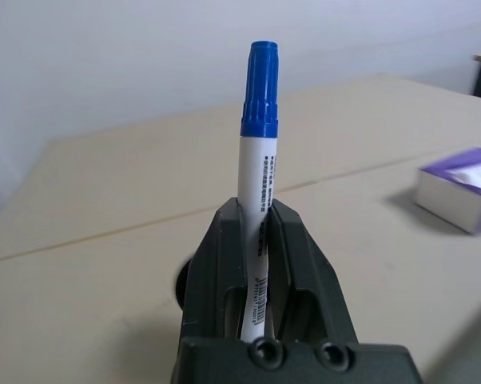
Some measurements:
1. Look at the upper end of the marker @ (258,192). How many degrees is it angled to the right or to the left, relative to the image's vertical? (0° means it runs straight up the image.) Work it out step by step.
Ends: upper (258,41); lower (256,342)
Result: 0°
